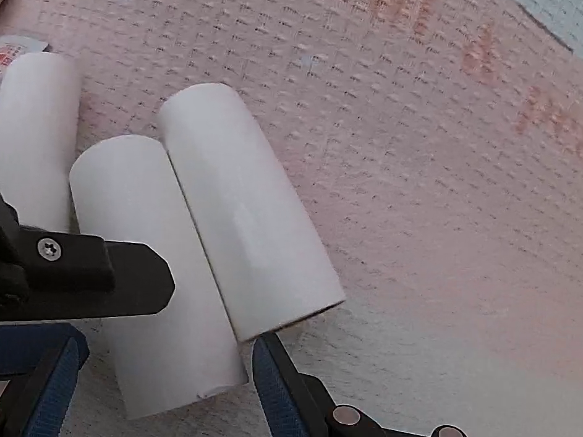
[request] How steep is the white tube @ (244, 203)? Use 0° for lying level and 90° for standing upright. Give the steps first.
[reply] Ends: upper (187, 88); lower (295, 322)
Axis, lower to upper (right, down, forward): x=-0.42, y=-0.86, z=0.28
Up: x=0.26, y=-0.47, z=-0.85
Result: 3°.
